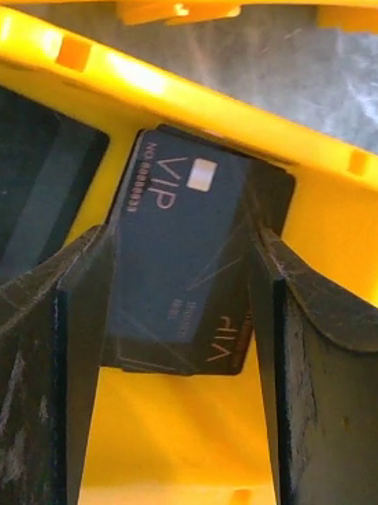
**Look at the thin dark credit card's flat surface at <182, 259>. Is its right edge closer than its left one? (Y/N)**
N

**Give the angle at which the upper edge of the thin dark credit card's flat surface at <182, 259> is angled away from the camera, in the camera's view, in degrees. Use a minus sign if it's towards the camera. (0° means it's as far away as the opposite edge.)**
-23

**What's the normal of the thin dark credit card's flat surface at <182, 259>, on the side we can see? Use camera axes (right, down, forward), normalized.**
[0.37, 0.35, -0.86]

